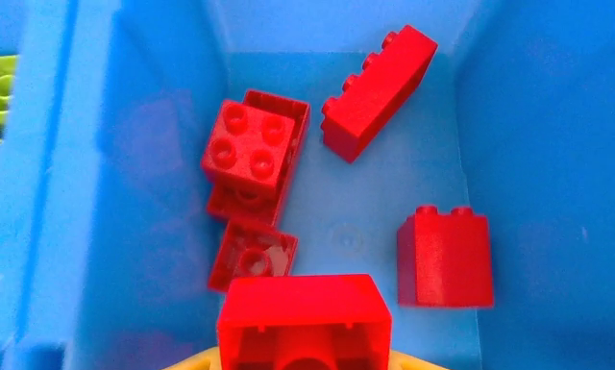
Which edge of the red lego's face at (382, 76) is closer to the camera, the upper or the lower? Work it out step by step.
Normal (right, down, forward): (0.04, -0.35, -0.94)
Result: The lower edge.
